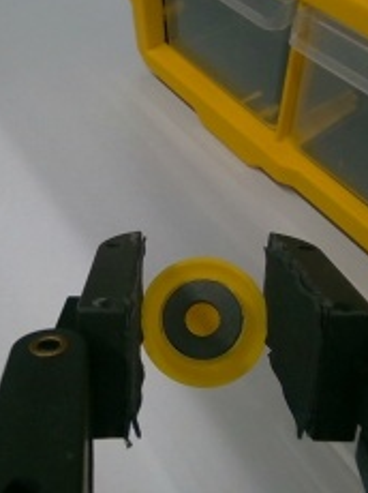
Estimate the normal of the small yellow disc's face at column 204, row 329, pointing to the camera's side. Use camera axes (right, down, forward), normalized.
x=0.11, y=-0.12, z=-0.99
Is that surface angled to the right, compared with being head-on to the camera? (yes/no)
yes
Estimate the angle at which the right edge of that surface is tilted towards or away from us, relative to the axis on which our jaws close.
away from us by 3°
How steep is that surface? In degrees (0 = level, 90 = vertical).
27°
